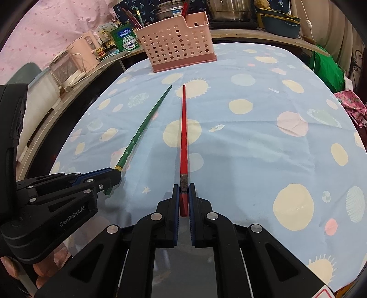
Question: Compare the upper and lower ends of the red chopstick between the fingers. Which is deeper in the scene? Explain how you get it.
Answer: Ends: upper [184, 84]; lower [184, 217]
Axis, lower to upper (right, down, forward): (0.00, -0.75, 0.66)
Result: the upper end

